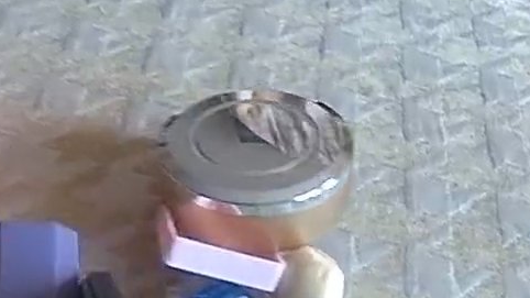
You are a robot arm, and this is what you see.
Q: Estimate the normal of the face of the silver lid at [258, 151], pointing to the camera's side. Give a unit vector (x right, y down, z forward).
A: [-0.02, -0.76, -0.65]
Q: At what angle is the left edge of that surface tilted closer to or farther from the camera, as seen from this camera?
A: 2° farther
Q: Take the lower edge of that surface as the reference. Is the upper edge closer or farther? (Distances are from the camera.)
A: farther
